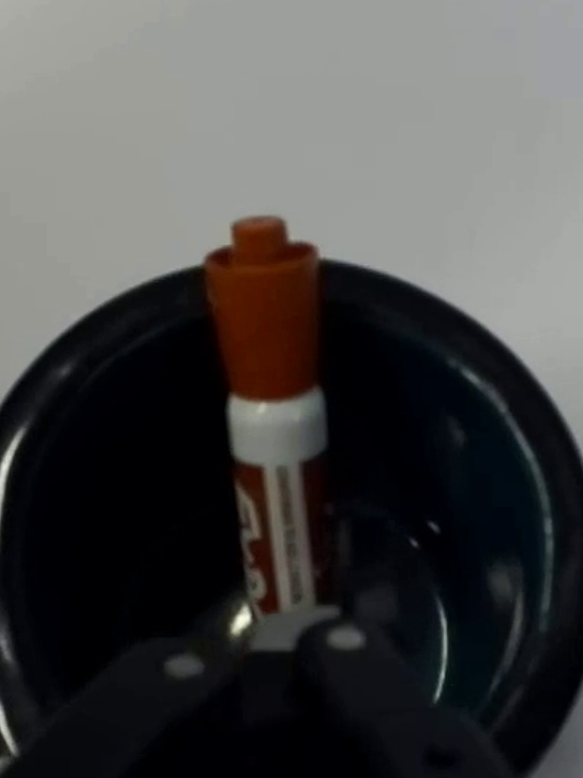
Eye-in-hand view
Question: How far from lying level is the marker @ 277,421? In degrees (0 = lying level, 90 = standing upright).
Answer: 46 deg

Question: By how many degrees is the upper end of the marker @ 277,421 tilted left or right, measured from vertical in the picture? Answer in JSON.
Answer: {"direction": "left", "degrees": 4}

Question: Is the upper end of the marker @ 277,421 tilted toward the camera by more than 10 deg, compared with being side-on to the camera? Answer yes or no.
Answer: yes

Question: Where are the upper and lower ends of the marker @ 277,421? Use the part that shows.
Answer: 262,216 and 291,622

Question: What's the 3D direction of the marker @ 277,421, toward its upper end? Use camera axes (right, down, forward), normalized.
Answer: [-0.06, -0.93, -0.35]

